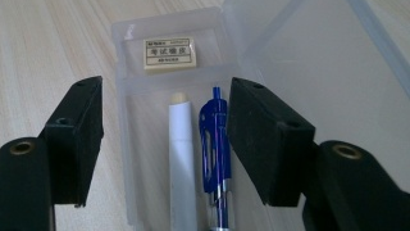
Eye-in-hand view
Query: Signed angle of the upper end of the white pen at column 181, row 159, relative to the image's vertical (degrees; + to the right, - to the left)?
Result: -3
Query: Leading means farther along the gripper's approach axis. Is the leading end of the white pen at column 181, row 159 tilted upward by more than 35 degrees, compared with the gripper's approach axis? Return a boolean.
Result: true
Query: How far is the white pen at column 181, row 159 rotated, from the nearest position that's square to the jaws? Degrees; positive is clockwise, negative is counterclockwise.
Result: 0
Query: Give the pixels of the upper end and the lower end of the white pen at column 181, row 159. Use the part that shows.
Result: column 178, row 95 and column 184, row 230
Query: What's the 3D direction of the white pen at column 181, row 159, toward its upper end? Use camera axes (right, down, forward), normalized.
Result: x=-0.06, y=-0.97, z=0.24
